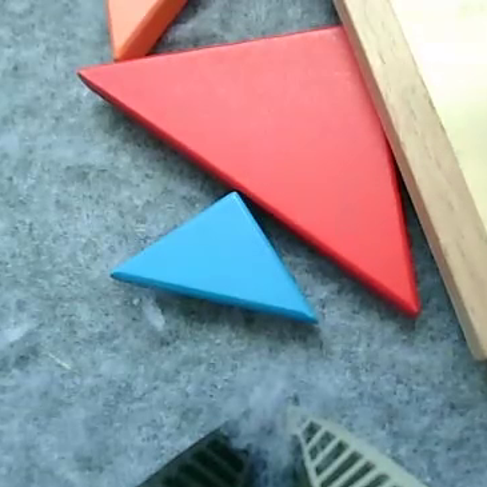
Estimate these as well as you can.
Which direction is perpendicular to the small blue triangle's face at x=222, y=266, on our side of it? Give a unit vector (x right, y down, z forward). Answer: [-0.20, -0.24, -0.95]
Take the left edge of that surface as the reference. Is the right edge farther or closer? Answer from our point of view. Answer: Closer
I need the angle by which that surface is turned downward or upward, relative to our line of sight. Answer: 12 deg upward
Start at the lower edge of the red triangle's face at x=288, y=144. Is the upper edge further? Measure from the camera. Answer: Yes
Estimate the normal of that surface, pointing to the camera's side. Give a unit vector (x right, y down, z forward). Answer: [-0.19, -0.24, -0.95]
